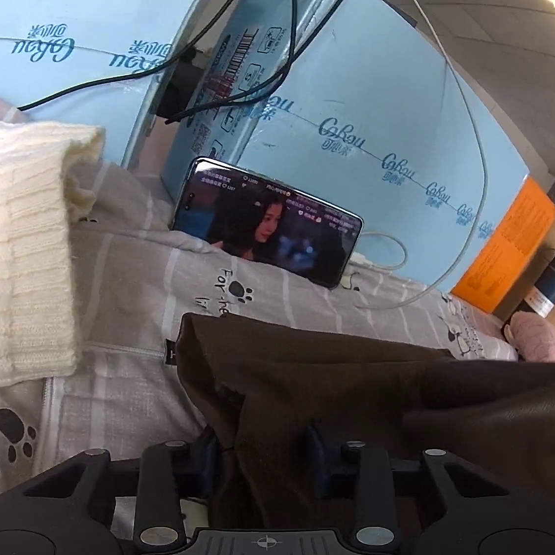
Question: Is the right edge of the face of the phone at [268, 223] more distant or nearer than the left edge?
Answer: more distant

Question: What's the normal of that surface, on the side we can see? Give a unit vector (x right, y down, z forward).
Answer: [0.31, 0.29, -0.90]

